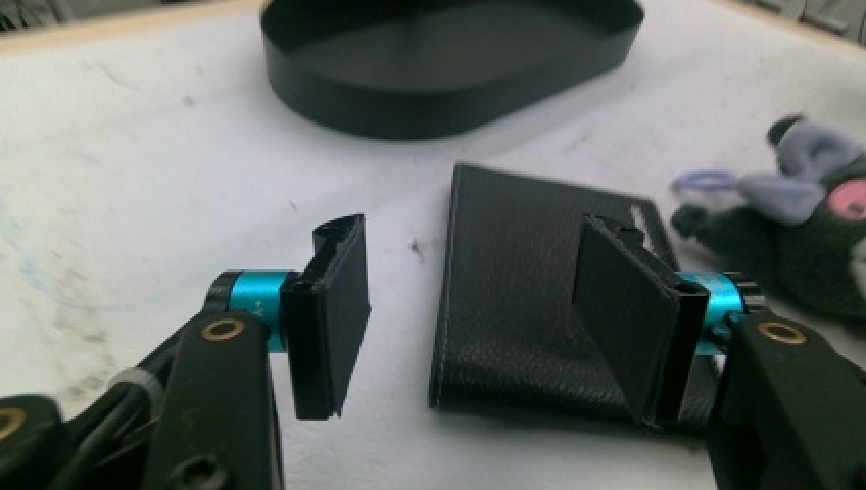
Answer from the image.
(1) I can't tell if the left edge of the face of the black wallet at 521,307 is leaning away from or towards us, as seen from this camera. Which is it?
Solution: towards
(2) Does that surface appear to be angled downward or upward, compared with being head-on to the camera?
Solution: up
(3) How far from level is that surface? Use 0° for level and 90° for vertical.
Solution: 2 degrees
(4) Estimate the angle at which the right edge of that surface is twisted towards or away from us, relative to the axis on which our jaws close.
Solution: 7 degrees away
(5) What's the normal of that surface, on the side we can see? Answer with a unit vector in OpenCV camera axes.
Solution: (0.13, -0.68, -0.72)
